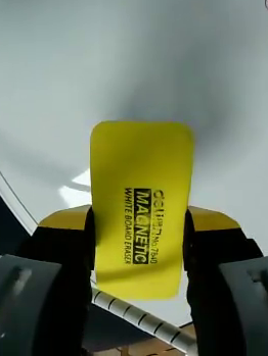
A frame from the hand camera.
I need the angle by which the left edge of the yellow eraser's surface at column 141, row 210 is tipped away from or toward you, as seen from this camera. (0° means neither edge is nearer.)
2 degrees away from me

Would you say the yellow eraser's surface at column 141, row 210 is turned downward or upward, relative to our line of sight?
downward

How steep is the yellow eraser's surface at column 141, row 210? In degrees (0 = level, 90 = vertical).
4 degrees

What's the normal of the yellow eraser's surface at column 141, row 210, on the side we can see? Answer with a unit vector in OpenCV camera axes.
[-0.06, 0.23, -0.97]

